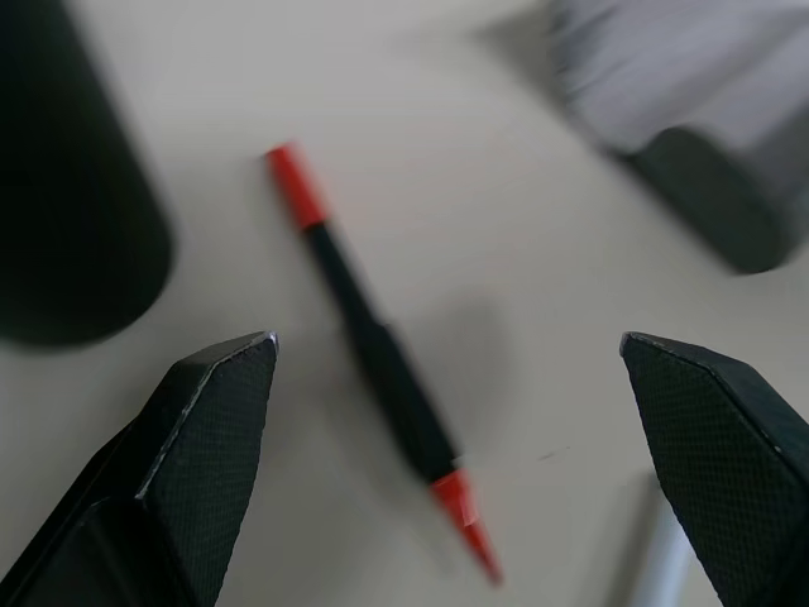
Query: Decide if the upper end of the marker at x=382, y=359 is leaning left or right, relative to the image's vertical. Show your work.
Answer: Ends: upper x=272, y=149; lower x=499, y=583
Result: left
